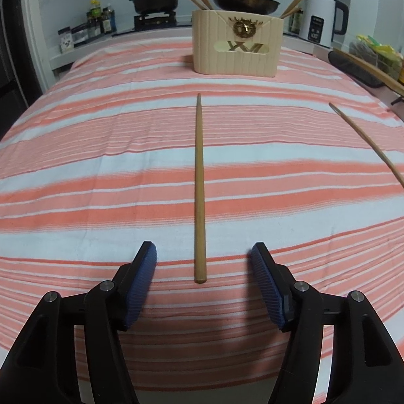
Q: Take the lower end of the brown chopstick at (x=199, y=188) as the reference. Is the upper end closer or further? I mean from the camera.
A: Further
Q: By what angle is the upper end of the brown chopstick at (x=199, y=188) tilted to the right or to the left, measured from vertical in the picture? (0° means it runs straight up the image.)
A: Left by 1°
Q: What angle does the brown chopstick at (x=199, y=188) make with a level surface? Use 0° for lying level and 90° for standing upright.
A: 1°
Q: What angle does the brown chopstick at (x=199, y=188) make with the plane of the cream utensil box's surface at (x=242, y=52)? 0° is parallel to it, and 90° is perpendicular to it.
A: 86°
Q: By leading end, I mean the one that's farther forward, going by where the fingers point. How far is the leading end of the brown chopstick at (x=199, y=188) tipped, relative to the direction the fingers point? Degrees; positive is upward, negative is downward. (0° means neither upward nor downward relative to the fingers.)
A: 37
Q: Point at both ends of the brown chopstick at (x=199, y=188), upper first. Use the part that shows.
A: (x=198, y=93) and (x=200, y=283)
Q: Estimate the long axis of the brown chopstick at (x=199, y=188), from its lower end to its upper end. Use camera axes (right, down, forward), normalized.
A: [-0.02, -0.81, 0.58]
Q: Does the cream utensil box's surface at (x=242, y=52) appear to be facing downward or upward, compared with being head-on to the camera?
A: Down
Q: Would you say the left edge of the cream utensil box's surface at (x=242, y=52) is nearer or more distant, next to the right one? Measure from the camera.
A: Nearer
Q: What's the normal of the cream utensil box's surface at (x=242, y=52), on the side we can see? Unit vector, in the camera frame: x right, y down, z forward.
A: [0.08, 0.80, -0.60]
